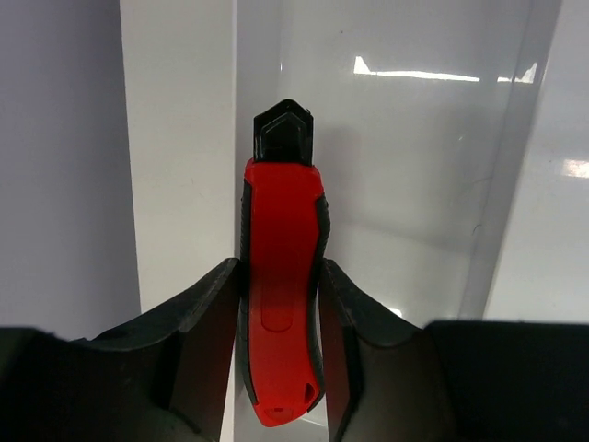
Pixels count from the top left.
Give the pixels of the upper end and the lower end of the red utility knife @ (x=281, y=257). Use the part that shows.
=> (x=284, y=99) and (x=279, y=425)
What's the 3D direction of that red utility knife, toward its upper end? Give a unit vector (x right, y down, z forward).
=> [0.03, -0.97, -0.24]
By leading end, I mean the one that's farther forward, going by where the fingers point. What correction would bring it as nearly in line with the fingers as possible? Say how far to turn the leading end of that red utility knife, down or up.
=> turn it down by 55 degrees
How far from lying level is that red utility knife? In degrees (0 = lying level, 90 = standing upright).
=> 2 degrees
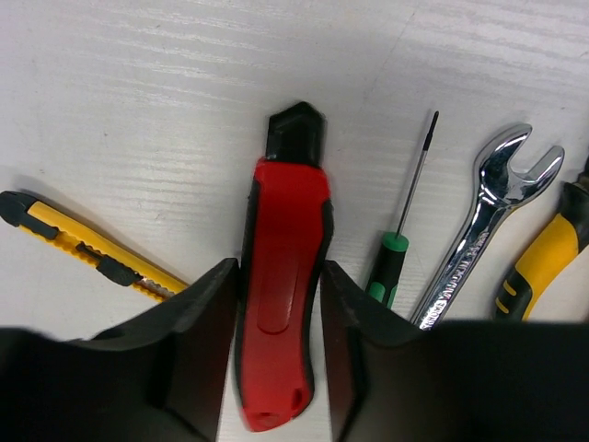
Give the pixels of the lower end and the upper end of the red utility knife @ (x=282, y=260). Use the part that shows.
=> (x=263, y=432) and (x=300, y=102)
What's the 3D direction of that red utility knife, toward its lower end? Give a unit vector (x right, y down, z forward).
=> [-0.11, 0.93, 0.36]
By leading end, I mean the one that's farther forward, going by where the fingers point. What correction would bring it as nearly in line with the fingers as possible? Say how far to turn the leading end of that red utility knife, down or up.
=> turn it down by 62 degrees
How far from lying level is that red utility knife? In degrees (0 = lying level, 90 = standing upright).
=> 8 degrees
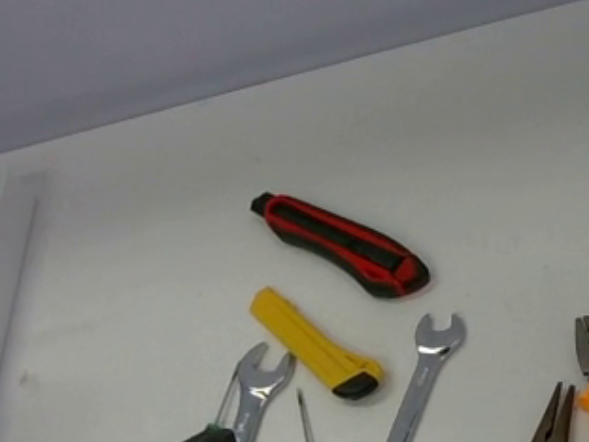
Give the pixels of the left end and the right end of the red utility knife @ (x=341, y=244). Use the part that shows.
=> (x=253, y=199) and (x=426, y=286)
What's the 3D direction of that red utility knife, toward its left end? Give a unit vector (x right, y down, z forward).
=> [-0.68, -0.34, 0.65]
